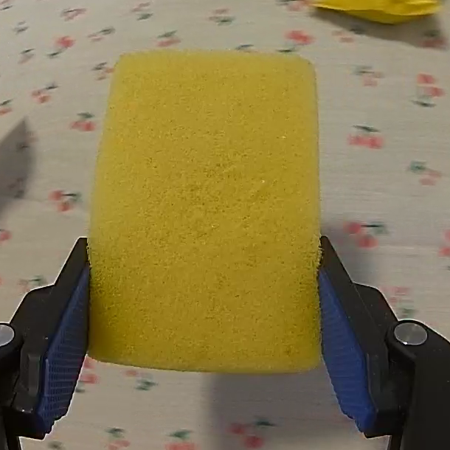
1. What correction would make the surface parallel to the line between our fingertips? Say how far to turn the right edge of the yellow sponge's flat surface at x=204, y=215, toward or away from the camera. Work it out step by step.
Normal (right, down, forward): [-0.01, -0.16, -0.99]
Line between the fingertips: [1.00, 0.00, 0.05]
Result: Turn it 3 degrees away from the camera
